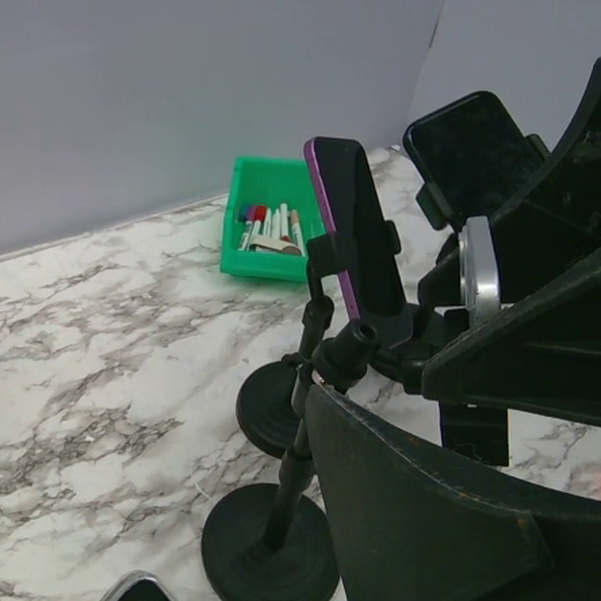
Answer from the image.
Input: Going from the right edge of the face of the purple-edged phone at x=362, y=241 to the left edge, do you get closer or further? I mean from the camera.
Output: Closer.
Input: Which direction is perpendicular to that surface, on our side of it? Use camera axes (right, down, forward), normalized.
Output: (0.80, -0.20, -0.56)
